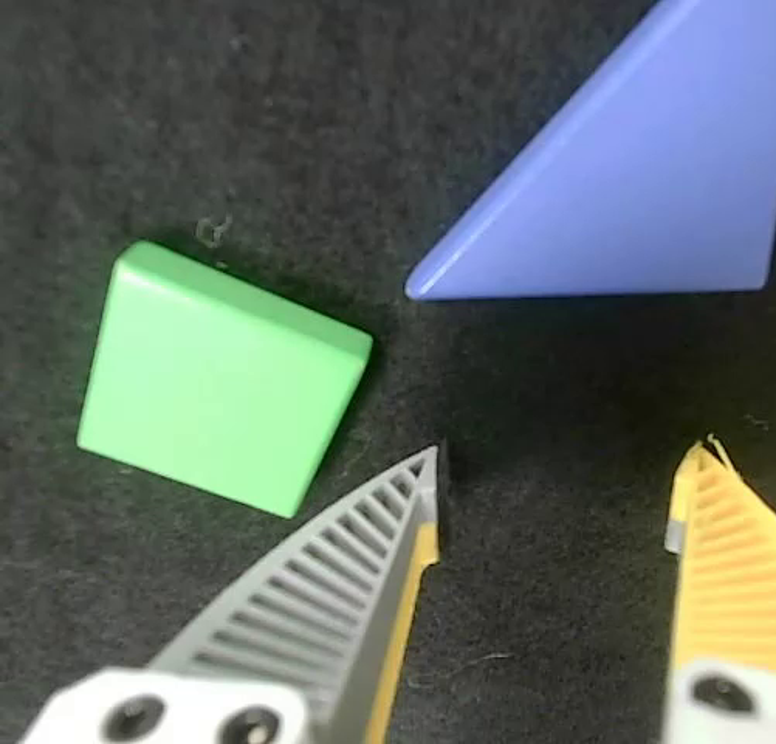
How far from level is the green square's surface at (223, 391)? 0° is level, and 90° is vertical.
1°
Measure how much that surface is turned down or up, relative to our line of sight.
36° down
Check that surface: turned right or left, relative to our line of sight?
Left
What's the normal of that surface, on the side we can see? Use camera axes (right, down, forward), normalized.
(-0.11, 0.55, -0.83)
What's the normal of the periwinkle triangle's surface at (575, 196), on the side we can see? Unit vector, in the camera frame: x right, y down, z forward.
(-0.18, 0.56, -0.81)
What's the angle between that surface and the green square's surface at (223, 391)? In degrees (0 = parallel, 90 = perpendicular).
4°
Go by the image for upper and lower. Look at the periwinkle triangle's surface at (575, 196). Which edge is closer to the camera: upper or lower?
Upper
